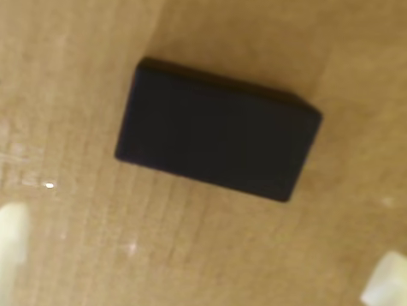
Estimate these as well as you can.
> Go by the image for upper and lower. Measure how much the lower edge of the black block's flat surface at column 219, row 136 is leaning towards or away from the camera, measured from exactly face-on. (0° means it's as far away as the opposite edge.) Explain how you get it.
Normal (right, down, forward): x=0.04, y=0.37, z=-0.93
Result: away by 20°
